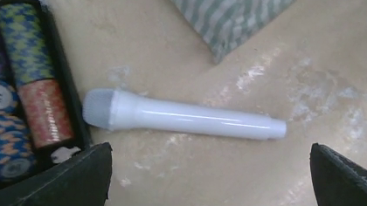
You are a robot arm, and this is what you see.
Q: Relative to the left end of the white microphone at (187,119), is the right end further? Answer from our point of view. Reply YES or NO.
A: YES
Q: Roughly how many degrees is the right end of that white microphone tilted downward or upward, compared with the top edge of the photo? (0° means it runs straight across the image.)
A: Downward by 8°
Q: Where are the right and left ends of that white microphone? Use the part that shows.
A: (286,132) and (83,104)
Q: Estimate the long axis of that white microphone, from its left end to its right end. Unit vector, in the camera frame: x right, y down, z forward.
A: x=0.98, y=0.15, z=0.14
